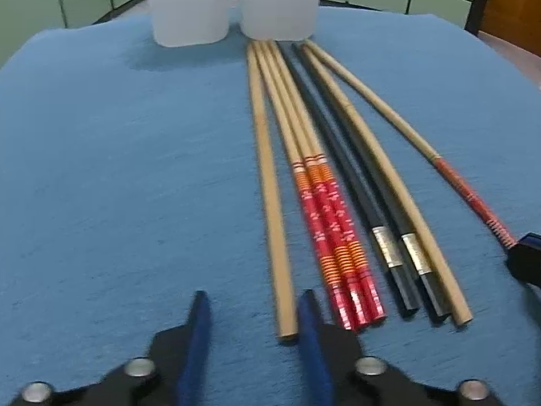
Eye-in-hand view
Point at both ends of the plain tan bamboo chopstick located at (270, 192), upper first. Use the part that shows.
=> (248, 44) and (289, 340)
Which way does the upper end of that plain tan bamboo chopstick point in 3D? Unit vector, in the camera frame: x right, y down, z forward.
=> x=-0.10, y=-0.76, z=0.64
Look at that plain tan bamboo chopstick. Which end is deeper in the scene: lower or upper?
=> The upper end.
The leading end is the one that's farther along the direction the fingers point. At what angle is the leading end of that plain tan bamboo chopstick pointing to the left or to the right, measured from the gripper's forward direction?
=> To the left by 5 degrees.
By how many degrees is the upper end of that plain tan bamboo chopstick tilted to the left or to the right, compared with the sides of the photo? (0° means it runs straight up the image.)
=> To the left by 8 degrees.
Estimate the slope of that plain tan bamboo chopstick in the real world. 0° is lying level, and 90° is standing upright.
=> 0 degrees.
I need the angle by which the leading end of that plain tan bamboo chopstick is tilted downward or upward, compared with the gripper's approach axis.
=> Upward by 36 degrees.
